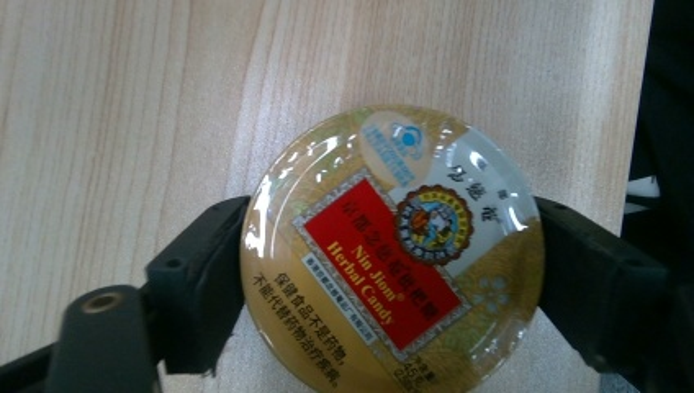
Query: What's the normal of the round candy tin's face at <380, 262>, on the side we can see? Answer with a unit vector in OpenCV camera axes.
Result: (0.02, -0.02, -1.00)
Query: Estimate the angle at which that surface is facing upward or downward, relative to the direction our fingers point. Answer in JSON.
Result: {"direction": "up", "degrees": 19}
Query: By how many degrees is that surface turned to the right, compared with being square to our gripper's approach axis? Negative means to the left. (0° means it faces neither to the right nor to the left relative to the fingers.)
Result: 1
